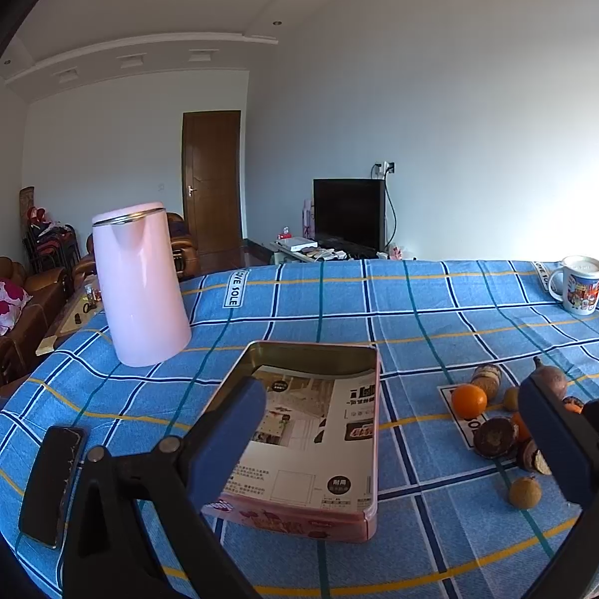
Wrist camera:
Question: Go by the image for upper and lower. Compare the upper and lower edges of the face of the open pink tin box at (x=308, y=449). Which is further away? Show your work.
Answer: Normal (right, down, forward): (-0.10, -0.92, -0.38)
Result: The upper edge

